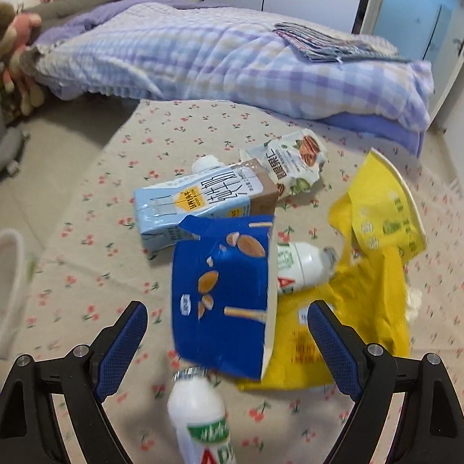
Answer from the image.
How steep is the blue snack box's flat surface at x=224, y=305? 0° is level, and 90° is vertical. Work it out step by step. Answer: Normal (right, down, forward): x=-0.44, y=-0.13, z=-0.89
Up: x=0.06, y=-0.51, z=-0.86
Result: 37°
